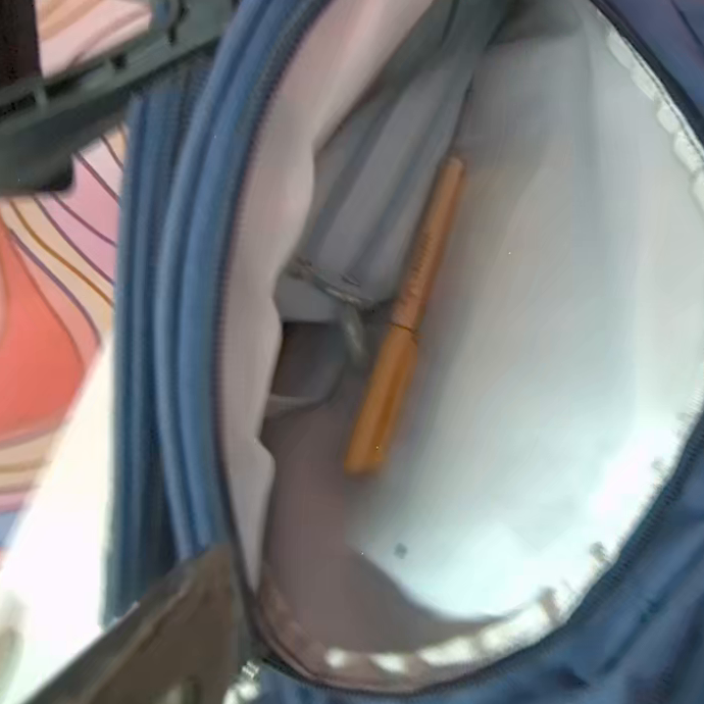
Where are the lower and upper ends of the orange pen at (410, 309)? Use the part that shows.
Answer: (360, 477) and (456, 156)
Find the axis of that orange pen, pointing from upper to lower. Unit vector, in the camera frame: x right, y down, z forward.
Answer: x=-0.29, y=0.96, z=-0.05
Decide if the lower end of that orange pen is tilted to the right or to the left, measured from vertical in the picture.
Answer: left
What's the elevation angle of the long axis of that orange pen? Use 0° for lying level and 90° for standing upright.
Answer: 4°
